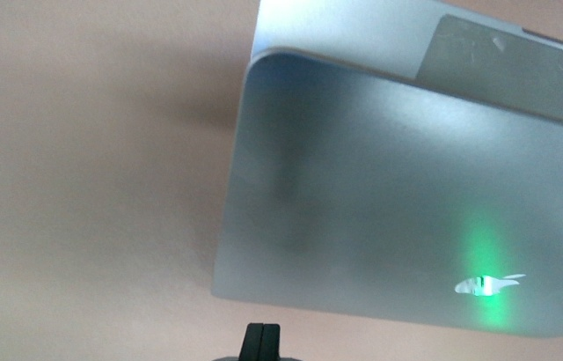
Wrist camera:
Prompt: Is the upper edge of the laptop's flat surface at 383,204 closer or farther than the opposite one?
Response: Closer

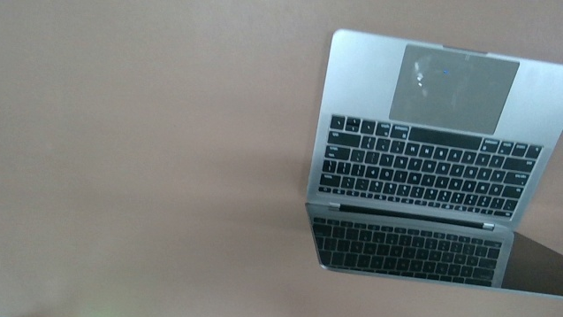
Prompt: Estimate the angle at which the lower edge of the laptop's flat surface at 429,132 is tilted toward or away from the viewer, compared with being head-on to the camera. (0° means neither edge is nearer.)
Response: 12° away

